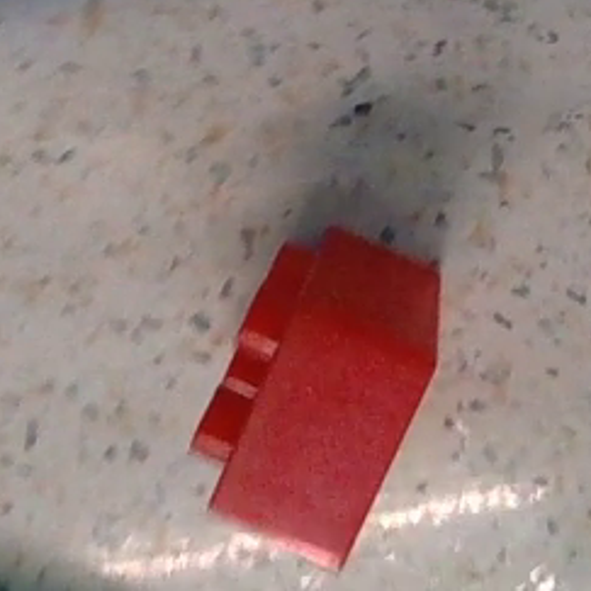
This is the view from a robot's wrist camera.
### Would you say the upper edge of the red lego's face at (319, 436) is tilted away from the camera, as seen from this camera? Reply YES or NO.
NO

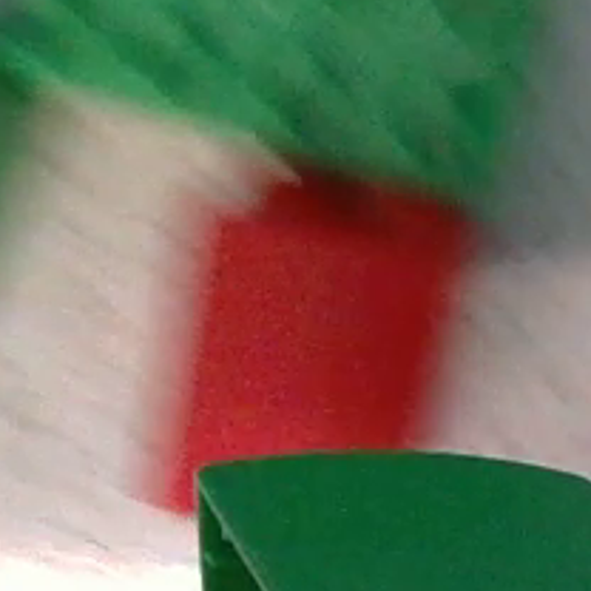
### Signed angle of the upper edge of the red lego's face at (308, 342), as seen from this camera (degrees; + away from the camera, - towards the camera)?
-14

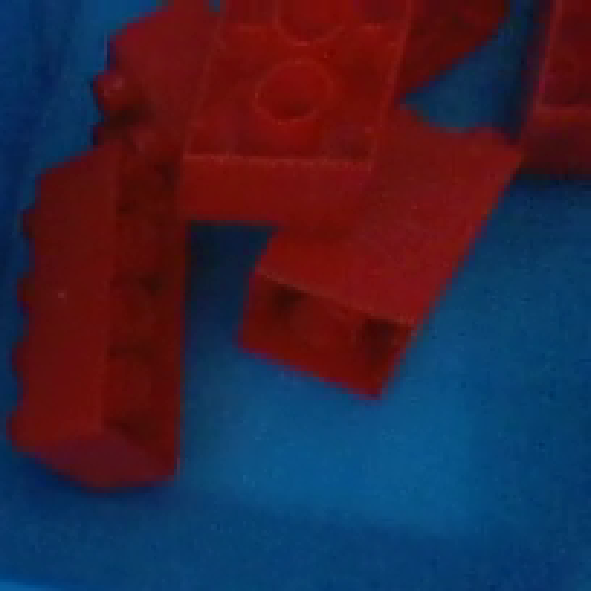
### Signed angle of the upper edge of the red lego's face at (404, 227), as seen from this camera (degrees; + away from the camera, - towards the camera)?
31

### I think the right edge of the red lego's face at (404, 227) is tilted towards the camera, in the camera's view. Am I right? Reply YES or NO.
NO

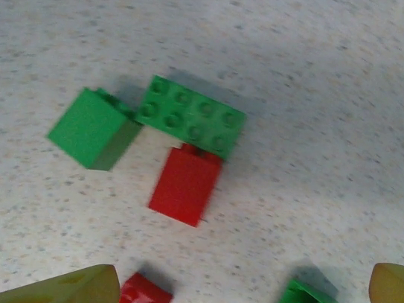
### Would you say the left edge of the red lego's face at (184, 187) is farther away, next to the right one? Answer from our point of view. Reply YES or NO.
YES

